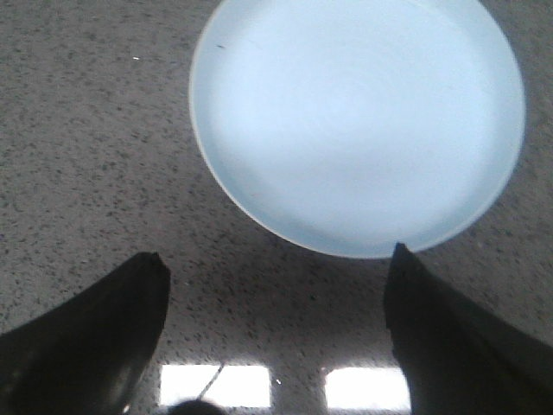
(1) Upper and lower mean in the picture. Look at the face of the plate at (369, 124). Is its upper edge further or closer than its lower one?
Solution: Further
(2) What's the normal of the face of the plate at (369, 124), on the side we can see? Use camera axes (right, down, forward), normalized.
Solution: x=-0.05, y=-0.20, z=-0.98
